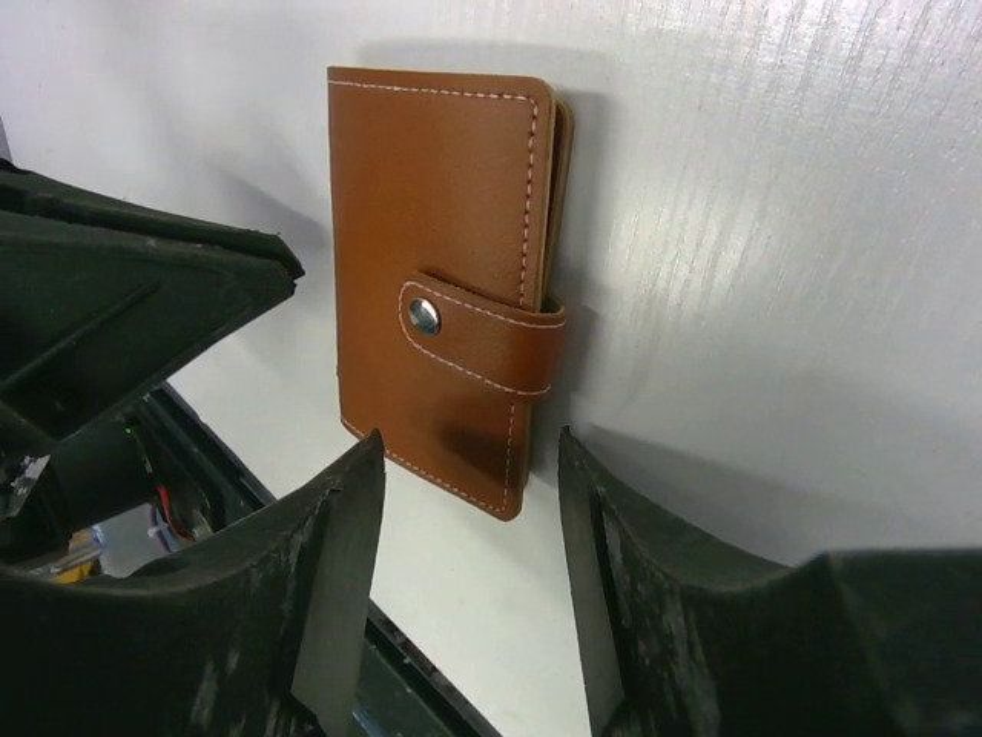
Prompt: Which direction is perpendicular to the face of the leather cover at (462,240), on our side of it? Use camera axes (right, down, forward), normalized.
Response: (-0.66, 0.30, -0.69)

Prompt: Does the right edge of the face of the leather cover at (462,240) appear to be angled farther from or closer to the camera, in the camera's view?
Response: closer

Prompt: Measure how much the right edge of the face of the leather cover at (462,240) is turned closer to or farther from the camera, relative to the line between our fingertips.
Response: closer by 41°

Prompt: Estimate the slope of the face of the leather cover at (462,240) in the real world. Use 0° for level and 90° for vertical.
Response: 2°

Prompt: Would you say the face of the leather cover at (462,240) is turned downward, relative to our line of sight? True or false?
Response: true

